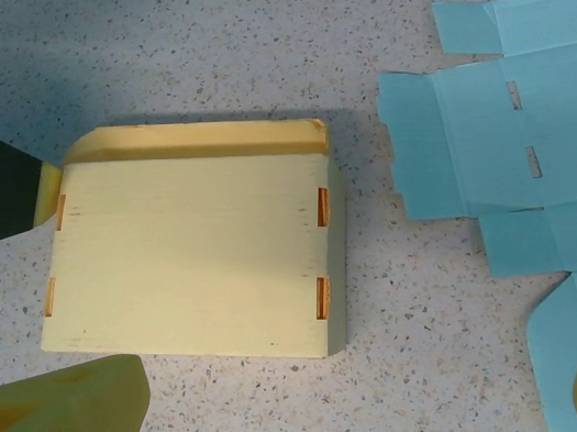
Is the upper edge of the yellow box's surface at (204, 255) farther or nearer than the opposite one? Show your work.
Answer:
Normal (right, down, forward): x=-0.23, y=-0.21, z=-0.95
Result: Farther.
